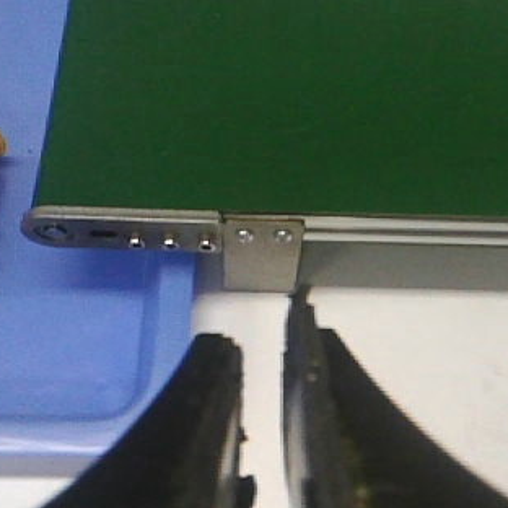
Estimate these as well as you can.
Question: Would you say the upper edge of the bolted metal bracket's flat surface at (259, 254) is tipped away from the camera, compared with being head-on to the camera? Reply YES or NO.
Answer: NO

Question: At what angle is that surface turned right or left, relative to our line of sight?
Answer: Right by 1°.

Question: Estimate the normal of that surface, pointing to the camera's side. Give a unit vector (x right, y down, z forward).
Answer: x=0.01, y=0.88, z=-0.48

